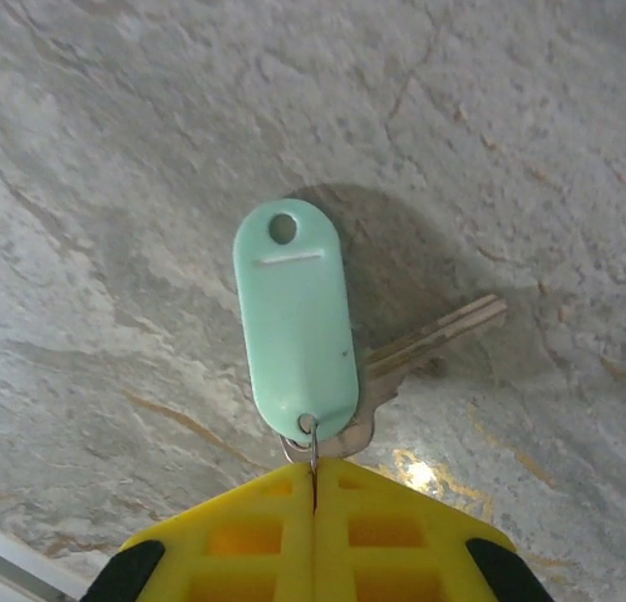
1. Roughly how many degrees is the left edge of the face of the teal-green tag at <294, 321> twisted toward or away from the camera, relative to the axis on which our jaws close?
Away from the camera by 4 deg
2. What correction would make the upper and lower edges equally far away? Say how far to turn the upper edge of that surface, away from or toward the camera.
Turn it away from the camera by 7 deg
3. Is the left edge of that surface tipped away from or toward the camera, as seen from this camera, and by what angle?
Away from the camera by 5 deg
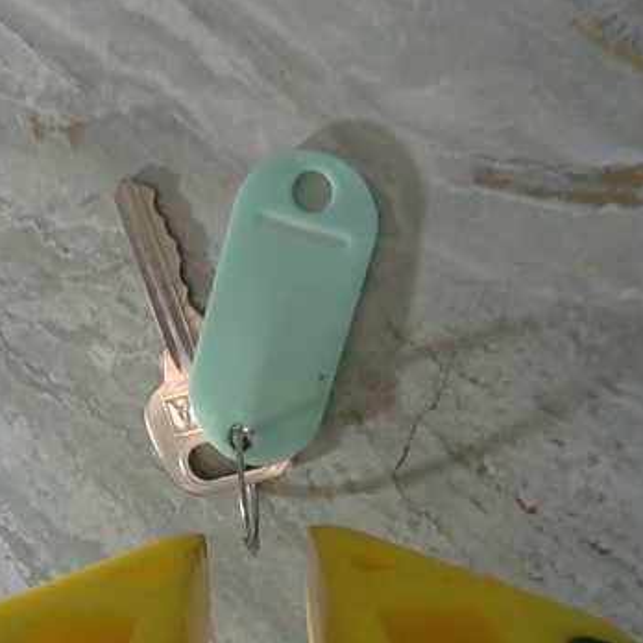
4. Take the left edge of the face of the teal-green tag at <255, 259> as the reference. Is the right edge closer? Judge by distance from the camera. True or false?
True
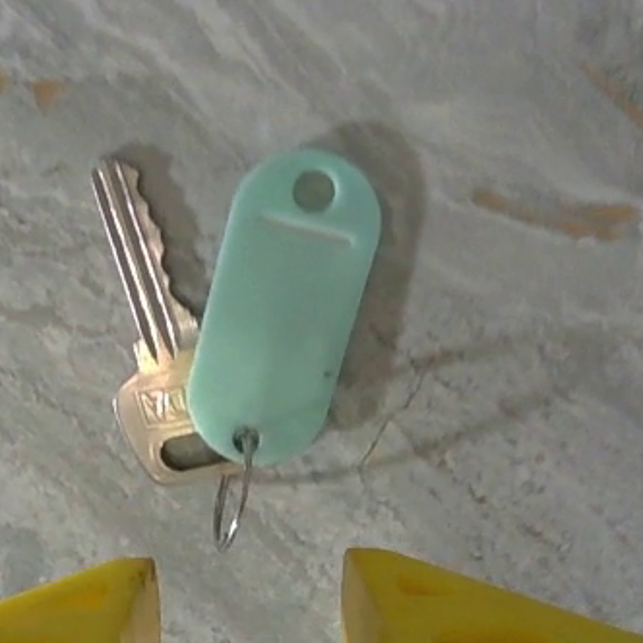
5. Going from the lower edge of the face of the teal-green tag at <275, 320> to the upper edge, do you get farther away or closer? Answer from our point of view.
Closer
